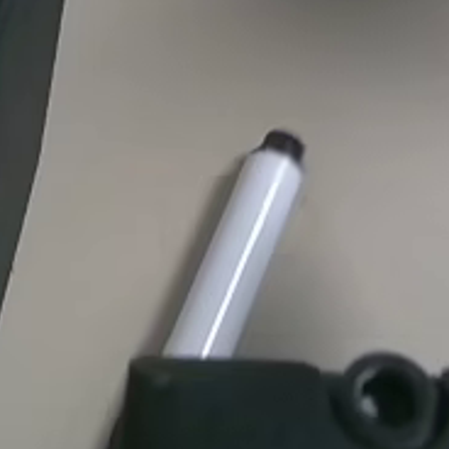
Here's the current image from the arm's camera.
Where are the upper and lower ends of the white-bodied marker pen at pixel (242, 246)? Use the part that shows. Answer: (288, 133) and (192, 367)
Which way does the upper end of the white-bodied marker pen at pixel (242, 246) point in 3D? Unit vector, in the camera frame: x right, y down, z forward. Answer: (0.37, -0.84, 0.41)
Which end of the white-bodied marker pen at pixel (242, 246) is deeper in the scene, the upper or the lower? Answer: upper
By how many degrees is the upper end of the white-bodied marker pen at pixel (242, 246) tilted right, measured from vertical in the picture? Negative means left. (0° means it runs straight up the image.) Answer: 22
